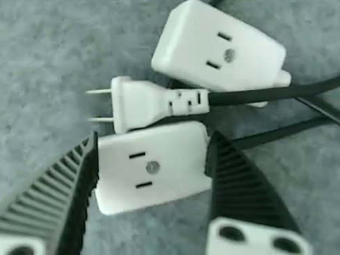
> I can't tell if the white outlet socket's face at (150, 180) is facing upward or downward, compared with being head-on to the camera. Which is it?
down
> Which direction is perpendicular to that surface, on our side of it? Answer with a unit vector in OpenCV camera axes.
x=0.11, y=0.11, z=-0.99
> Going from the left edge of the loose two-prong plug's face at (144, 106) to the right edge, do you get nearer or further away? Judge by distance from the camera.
nearer
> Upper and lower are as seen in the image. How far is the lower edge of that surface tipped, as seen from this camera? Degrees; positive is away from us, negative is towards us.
4
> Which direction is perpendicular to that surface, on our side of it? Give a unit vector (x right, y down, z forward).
x=-0.09, y=0.13, z=-0.99
